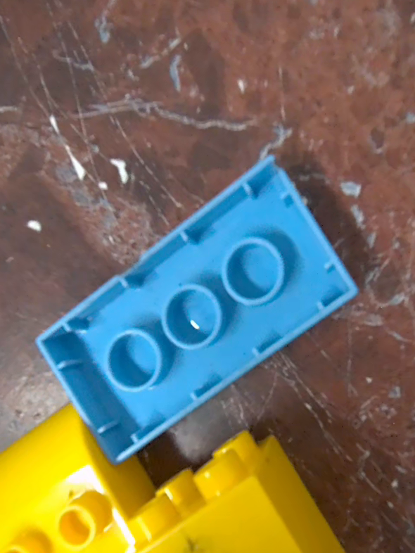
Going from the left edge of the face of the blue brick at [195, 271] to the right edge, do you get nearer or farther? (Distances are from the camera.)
Nearer

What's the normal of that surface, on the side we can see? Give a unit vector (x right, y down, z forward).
x=-0.27, y=-0.09, z=-0.96

